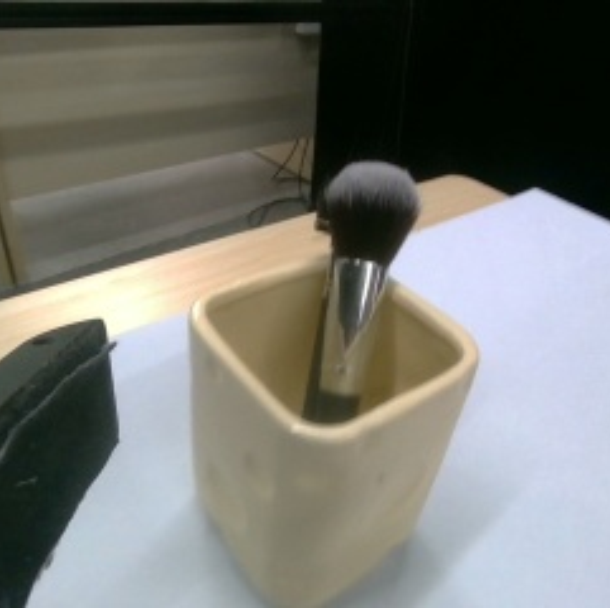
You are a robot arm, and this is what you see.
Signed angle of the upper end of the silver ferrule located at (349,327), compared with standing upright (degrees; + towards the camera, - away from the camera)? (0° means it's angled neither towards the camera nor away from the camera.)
-33
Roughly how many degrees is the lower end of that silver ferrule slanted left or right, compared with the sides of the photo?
10 degrees left
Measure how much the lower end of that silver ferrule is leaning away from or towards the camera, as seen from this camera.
5 degrees away from the camera
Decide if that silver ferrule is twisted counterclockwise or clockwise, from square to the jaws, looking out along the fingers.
clockwise
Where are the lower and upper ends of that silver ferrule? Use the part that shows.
(337,394) and (360,260)
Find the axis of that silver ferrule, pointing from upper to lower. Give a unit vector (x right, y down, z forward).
x=-0.16, y=0.99, z=0.06
